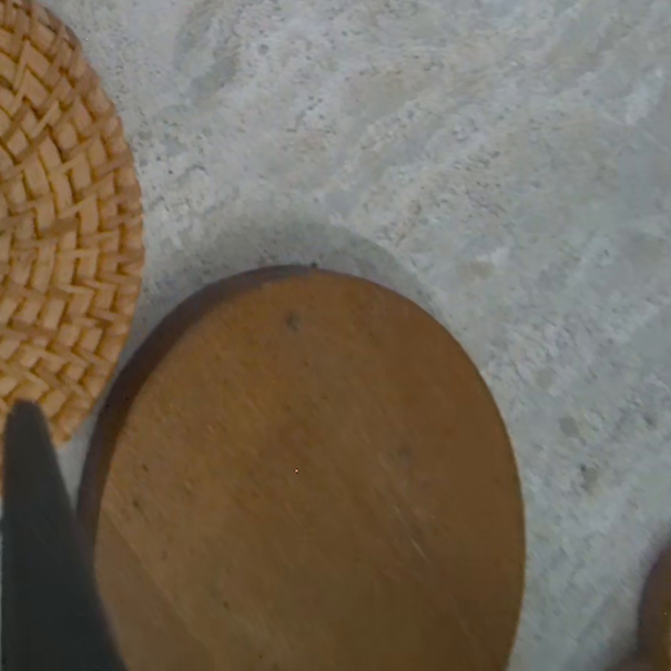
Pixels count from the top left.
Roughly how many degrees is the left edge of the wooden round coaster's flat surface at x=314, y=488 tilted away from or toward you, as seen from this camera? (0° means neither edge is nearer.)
38 deg toward me.

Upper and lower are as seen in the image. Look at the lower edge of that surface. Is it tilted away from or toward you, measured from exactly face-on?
Away from me.

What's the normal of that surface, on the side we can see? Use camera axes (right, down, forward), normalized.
(0.61, 0.23, -0.76)

